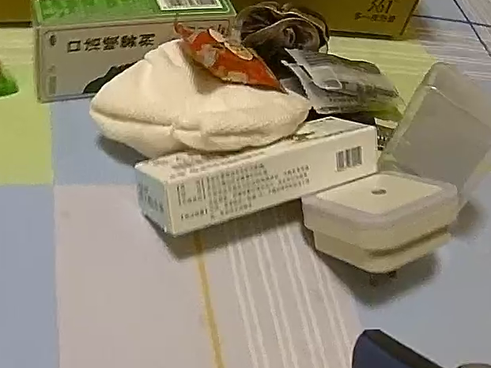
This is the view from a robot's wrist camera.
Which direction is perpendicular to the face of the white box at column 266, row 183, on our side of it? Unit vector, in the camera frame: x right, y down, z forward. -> (0.51, 0.19, -0.84)
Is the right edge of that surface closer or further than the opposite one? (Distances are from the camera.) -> Further.
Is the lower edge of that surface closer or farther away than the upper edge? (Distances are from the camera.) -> Farther away.
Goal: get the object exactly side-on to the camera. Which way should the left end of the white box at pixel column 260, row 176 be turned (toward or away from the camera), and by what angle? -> Turn it away from the camera by 31°.
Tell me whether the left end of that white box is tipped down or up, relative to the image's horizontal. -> Down.
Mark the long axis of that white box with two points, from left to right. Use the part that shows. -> column 141, row 211 and column 378, row 140
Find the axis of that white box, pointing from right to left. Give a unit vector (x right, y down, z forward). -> (-0.84, 0.26, -0.47)
